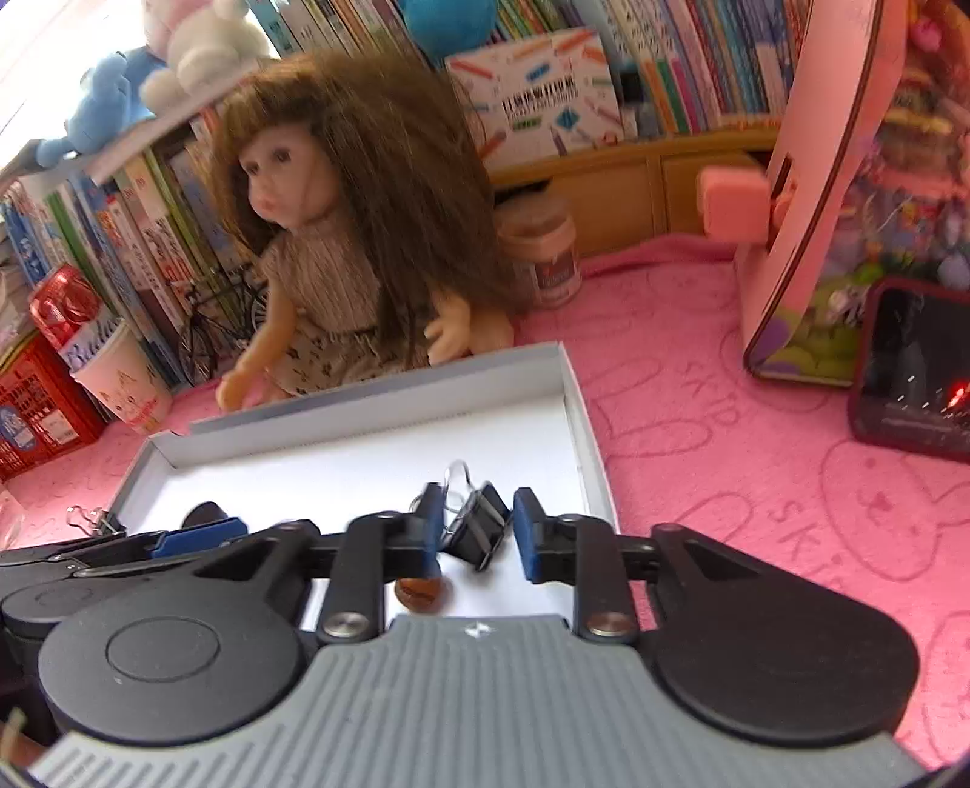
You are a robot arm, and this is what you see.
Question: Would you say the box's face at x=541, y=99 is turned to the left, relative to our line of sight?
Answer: no

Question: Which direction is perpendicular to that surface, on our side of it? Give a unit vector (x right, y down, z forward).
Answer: x=0.08, y=0.58, z=-0.81

